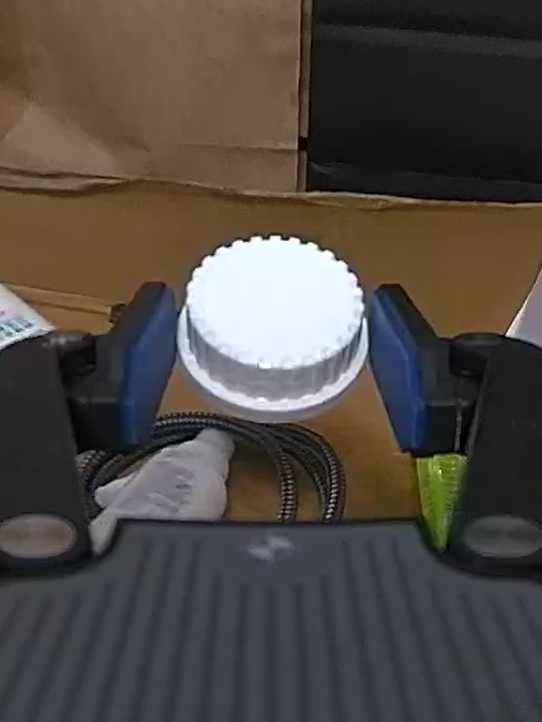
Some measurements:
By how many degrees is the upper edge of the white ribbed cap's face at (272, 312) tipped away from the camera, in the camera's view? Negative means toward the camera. 42
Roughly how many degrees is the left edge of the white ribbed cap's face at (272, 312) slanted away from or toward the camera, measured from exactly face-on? toward by 3 degrees
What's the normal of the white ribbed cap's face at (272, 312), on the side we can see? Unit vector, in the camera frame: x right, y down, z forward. (0.04, -0.62, -0.78)
